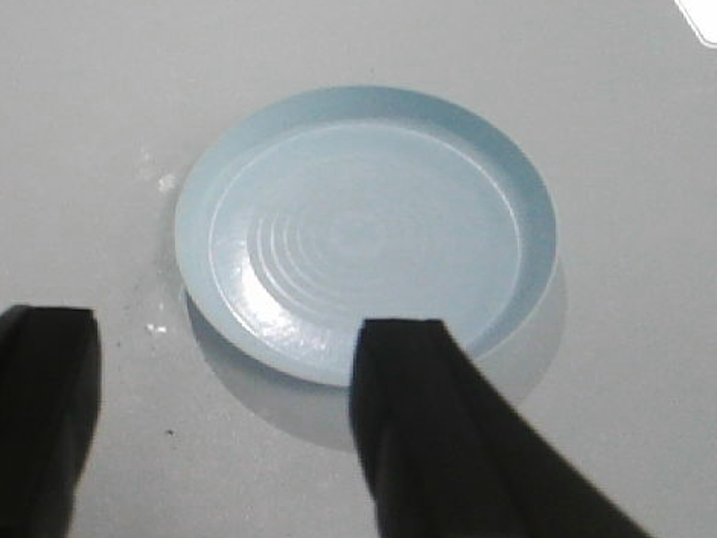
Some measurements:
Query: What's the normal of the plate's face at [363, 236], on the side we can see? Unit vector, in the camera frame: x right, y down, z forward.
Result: [-0.01, -0.55, -0.84]
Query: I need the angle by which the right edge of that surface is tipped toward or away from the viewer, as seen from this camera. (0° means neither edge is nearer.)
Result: 0°.
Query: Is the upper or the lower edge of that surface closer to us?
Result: The lower edge.
